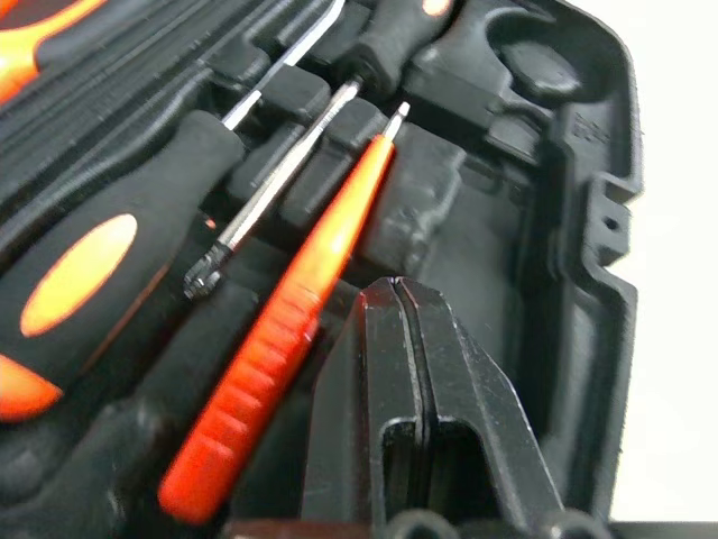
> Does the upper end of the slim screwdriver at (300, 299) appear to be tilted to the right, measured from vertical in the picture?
yes
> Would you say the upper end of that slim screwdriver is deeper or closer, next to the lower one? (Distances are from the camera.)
deeper
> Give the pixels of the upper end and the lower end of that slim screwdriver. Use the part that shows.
(408, 104) and (180, 519)
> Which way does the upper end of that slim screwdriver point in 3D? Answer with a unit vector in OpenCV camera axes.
x=0.39, y=-0.79, z=0.46
